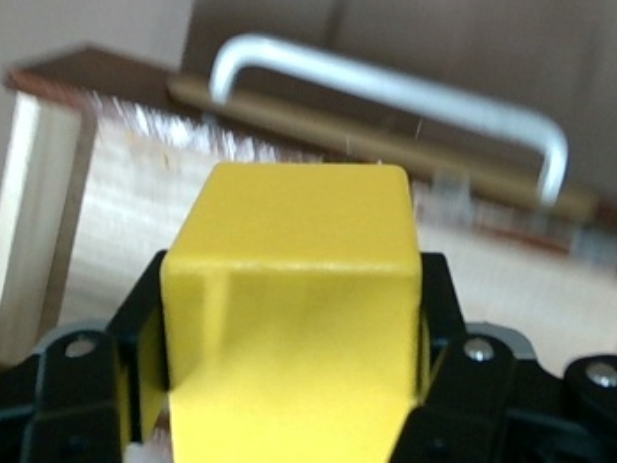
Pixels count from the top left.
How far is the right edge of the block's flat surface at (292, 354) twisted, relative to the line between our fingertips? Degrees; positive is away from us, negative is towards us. -2
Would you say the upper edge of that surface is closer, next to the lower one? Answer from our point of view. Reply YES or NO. YES
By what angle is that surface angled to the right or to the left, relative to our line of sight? 7 deg to the left
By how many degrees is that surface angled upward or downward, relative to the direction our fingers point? 3 deg downward
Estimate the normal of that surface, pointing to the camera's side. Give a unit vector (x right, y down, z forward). (-0.08, 0.42, -0.90)
